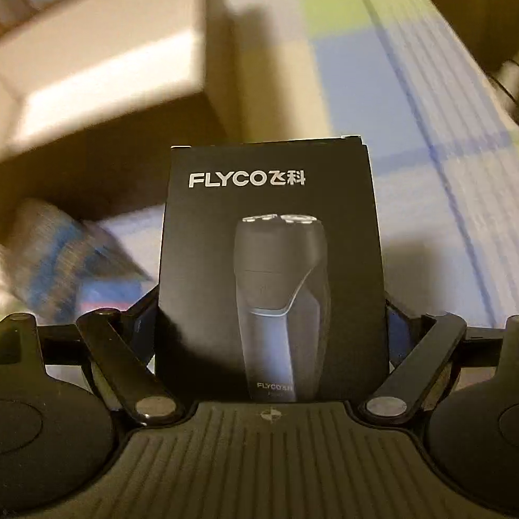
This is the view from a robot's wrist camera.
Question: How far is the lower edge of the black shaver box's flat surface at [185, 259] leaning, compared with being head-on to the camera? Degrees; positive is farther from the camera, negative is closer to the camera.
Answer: -16

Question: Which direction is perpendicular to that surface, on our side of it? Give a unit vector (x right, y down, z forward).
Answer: [-0.08, -0.27, -0.96]

